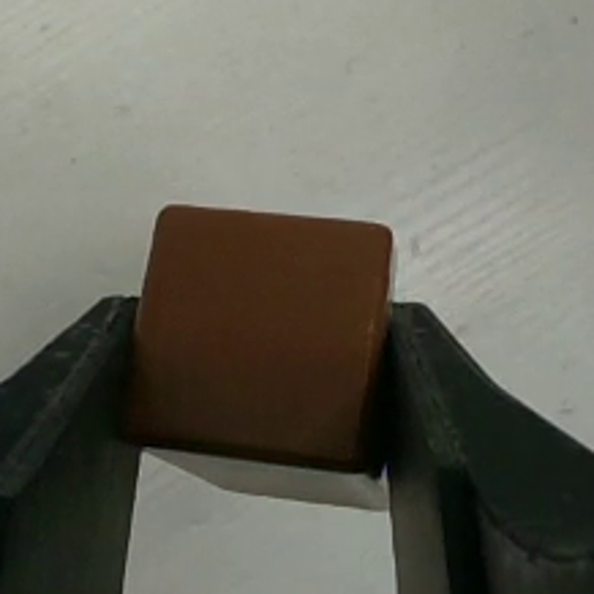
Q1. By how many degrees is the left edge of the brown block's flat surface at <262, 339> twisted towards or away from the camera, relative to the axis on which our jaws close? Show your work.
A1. Normal (right, down, forward): [-0.12, -0.16, -0.98]
Line between the fingertips: [1.00, 0.00, 0.00]
Result: Away from the camera by 7°.

